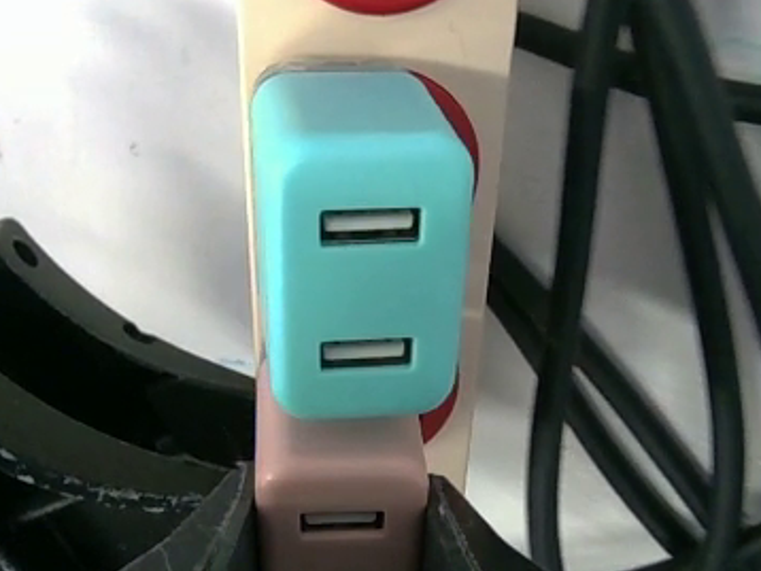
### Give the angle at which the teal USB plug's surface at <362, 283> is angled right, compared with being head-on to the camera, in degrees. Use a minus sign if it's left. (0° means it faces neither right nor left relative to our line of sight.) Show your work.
Normal (right, down, forward): [0.11, 0.43, -0.90]
Result: 6

